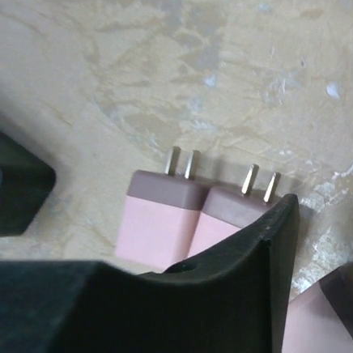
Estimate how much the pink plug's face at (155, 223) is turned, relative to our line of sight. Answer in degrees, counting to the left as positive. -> 41
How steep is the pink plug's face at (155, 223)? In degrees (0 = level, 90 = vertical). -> 3 degrees
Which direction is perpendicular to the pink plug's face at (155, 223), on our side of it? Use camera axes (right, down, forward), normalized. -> [-0.62, -0.07, -0.78]
